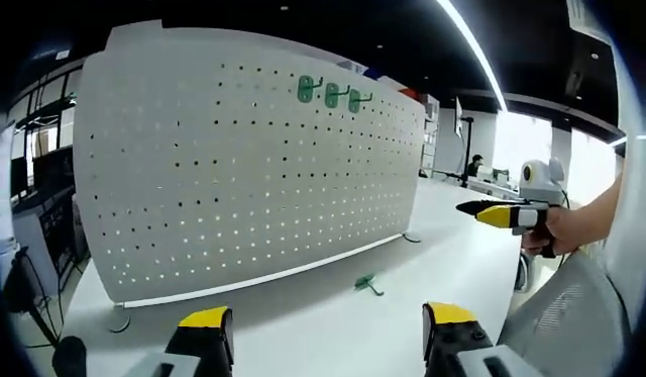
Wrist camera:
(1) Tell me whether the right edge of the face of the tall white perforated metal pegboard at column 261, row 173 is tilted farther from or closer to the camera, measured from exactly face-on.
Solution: Farther from the camera.
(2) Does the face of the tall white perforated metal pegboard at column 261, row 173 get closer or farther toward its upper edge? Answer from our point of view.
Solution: Closer.
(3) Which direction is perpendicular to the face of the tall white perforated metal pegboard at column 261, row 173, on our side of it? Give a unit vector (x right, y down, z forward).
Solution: (0.58, 0.22, -0.78)
